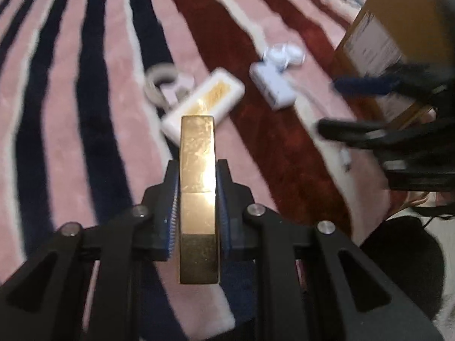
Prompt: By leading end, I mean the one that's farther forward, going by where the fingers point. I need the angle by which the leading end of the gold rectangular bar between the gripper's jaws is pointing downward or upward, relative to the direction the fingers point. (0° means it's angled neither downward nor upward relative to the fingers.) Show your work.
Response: Ends: upper [196, 102]; lower [200, 285]
Axis, lower to upper (right, down, forward): (-0.07, -0.96, 0.27)
Fingers: (-0.13, -0.51, 0.85)
Result: 43° up

